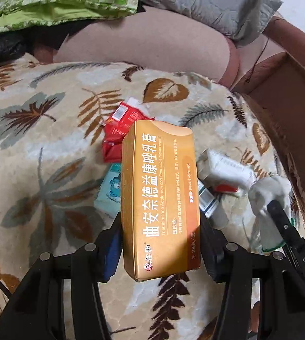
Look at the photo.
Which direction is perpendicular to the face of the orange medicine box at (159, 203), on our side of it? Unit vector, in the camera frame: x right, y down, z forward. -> x=0.36, y=-0.31, z=-0.88
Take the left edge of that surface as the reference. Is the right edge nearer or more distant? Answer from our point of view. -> More distant
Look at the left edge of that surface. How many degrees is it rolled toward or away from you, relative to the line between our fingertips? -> Toward by 23 degrees
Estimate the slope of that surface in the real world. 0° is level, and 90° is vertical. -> 9 degrees
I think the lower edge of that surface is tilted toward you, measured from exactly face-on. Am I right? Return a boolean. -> True
